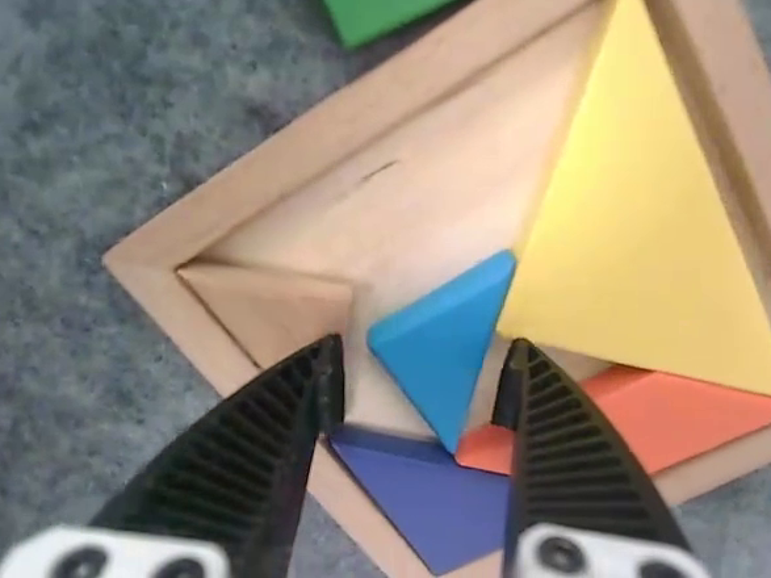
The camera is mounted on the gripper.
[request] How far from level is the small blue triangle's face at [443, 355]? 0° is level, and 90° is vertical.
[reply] 2 degrees.
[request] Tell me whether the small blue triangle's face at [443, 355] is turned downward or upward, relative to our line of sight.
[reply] Down.
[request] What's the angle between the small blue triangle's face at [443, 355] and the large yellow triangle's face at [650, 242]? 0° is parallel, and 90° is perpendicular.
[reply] 4 degrees.
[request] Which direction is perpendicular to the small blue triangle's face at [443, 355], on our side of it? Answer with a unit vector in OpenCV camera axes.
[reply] [0.02, 0.40, -0.91]
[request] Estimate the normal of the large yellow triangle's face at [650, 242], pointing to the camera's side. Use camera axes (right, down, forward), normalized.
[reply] [-0.05, 0.41, -0.91]
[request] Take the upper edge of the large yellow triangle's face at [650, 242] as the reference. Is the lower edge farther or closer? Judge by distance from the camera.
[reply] Farther.
